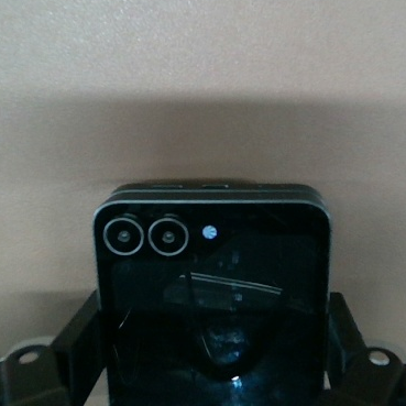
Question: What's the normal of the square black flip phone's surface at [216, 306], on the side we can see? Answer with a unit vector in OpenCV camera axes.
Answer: (-0.08, 0.30, -0.95)

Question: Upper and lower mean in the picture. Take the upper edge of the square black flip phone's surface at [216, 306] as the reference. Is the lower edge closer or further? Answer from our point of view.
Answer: further

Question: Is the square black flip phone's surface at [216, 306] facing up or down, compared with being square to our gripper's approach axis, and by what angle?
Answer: 5 degrees down

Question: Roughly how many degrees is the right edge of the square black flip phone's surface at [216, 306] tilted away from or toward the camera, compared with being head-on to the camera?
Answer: 3 degrees toward

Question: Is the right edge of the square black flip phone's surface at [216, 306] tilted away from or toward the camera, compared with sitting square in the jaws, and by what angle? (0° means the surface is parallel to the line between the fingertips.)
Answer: 1 degree away

